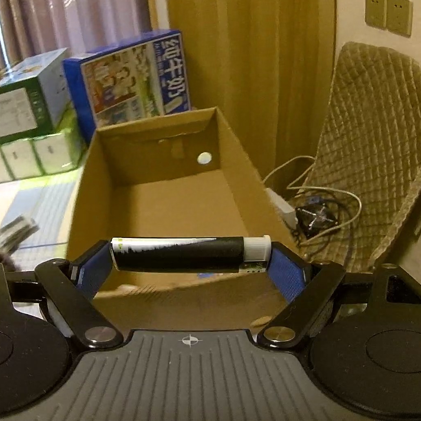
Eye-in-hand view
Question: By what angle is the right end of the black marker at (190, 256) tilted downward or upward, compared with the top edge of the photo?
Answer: 0°

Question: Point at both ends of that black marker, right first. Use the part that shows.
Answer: (271, 254) and (110, 254)

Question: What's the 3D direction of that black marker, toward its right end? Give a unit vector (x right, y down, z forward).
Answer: [1.00, -0.01, 0.05]

